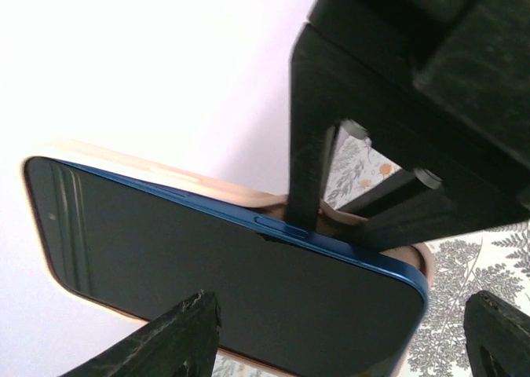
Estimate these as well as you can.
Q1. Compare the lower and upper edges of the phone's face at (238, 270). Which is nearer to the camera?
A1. The upper edge

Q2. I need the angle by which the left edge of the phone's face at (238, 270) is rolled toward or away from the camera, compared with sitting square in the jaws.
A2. 11° away from the camera

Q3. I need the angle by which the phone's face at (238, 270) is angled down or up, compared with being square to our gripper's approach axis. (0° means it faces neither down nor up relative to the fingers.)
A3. 3° down

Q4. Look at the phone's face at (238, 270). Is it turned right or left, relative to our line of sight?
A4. Left

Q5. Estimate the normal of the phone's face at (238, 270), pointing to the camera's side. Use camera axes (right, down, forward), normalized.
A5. (-0.38, 0.46, -0.80)

